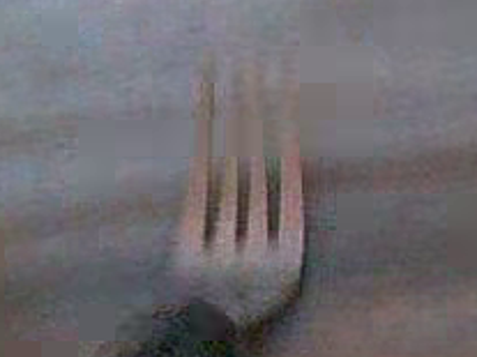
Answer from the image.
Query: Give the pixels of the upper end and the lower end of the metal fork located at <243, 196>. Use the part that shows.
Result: <258, 59> and <229, 329>
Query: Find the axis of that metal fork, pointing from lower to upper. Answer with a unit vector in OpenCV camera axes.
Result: [0.07, -0.59, 0.80]
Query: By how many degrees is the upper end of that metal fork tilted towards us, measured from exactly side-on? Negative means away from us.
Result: -54
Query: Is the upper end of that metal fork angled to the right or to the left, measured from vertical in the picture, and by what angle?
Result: right by 6 degrees
